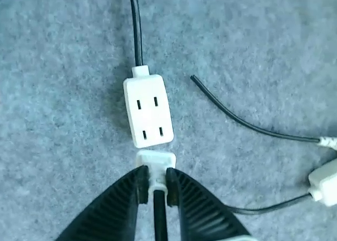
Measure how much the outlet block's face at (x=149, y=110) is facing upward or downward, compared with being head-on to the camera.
down by 3 degrees
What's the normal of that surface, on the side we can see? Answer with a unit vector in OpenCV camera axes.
[0.15, 0.09, -0.98]
